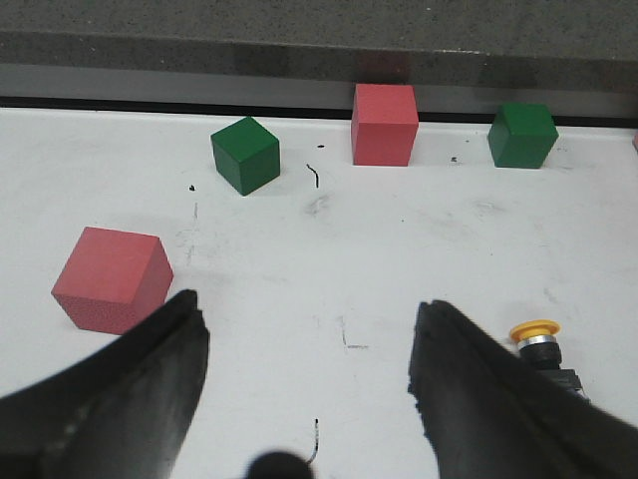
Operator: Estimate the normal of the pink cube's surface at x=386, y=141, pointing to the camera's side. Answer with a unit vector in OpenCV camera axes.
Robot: (-0.01, 0.83, -0.56)
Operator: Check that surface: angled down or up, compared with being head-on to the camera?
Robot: Down.
